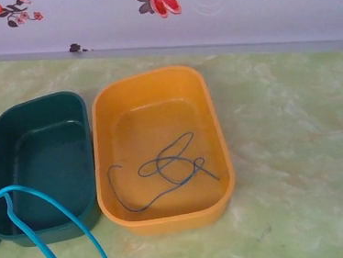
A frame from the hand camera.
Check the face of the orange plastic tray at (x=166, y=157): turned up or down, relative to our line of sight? up
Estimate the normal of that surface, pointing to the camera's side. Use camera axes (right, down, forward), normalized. (-0.15, -0.58, -0.80)
